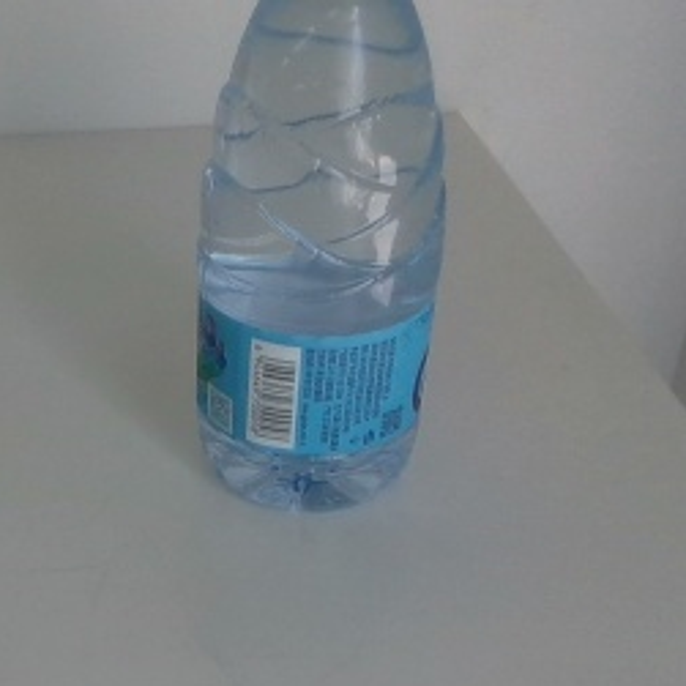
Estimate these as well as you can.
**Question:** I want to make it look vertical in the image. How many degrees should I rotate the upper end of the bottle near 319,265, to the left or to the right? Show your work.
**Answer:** Ends: upper 333,0; lower 306,510
Result: Turn it left by 3°.

